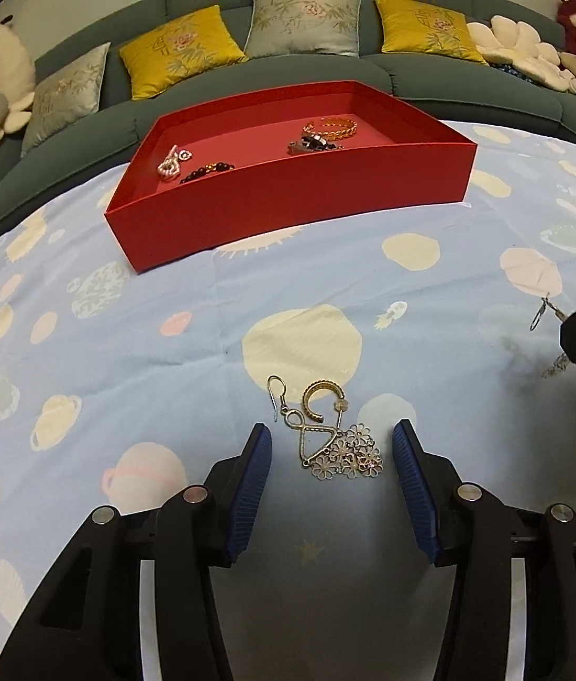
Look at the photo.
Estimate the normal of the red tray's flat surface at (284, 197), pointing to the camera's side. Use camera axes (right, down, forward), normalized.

(0.23, 0.80, -0.55)

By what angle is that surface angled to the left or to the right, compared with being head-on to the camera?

13° to the right

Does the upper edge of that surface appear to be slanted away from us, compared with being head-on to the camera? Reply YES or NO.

NO

